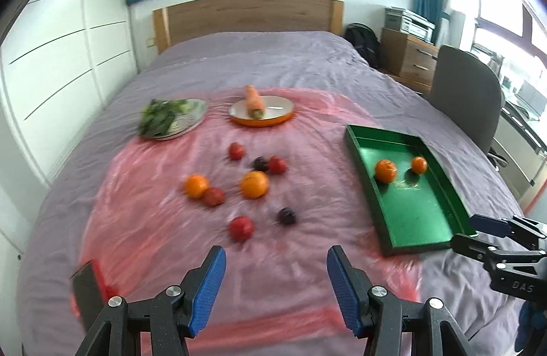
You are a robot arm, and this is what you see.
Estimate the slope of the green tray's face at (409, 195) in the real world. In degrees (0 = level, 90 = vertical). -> 0 degrees
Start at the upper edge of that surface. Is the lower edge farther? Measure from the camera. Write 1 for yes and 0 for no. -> 0
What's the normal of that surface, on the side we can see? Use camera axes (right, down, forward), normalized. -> [0.03, -0.70, -0.71]
